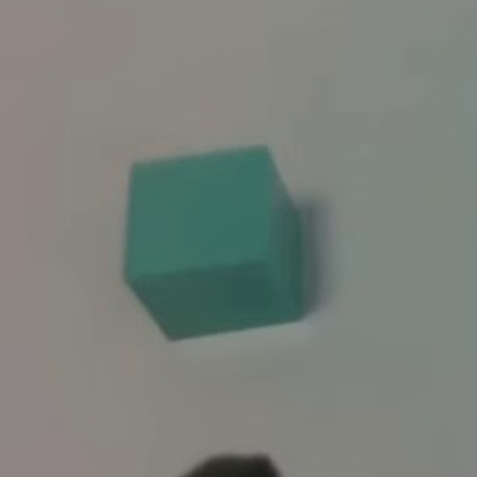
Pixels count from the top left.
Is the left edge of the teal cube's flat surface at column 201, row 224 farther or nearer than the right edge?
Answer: Farther.
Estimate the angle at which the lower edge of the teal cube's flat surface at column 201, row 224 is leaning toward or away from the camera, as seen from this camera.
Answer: Toward the camera by 37 deg.
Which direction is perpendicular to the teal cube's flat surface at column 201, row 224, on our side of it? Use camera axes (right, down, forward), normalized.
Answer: [-0.21, -0.57, -0.79]
